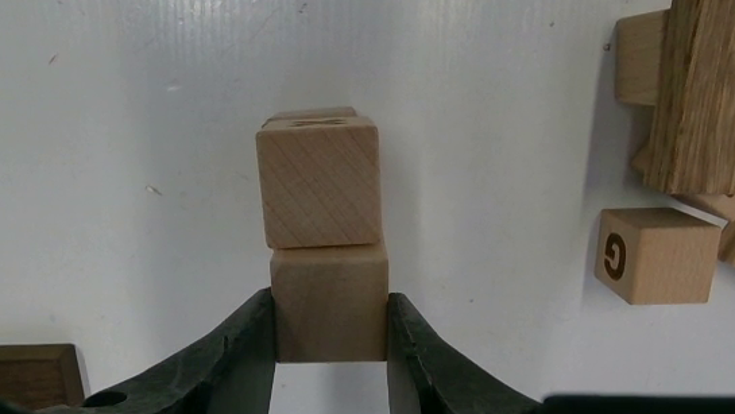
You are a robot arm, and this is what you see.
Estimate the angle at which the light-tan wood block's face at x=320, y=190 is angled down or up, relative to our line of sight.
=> Down by 11°
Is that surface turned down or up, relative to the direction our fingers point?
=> Up
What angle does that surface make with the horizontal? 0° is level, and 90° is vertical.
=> 1°
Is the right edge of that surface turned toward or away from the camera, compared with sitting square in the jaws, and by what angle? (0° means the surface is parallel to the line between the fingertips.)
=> Away from the camera by 1°
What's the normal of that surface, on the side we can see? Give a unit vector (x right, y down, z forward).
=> (0.04, 0.22, -0.97)
